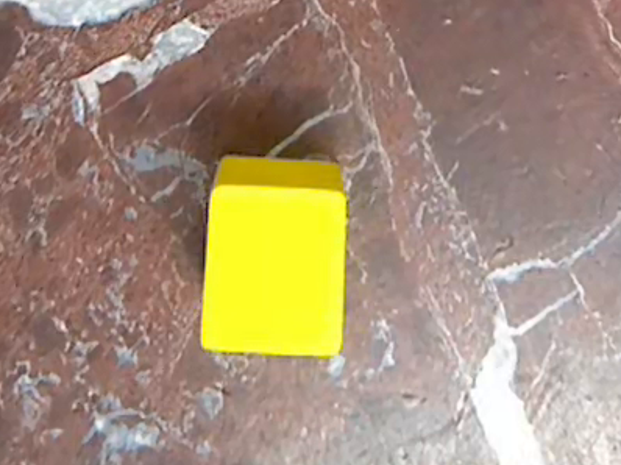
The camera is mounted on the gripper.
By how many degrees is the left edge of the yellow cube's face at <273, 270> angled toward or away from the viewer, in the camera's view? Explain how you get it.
Normal (right, down, forward): (0.04, 0.24, -0.97)
Result: 0°
